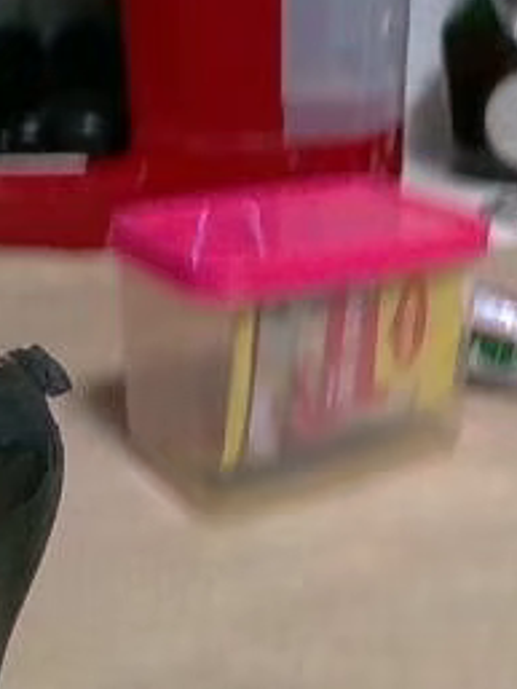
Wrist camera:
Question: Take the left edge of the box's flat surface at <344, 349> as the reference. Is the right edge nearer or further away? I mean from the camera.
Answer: Further away.

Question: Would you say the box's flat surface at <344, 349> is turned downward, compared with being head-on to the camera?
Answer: Yes.

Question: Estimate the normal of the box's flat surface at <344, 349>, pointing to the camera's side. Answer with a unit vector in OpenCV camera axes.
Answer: x=0.49, y=0.41, z=-0.77

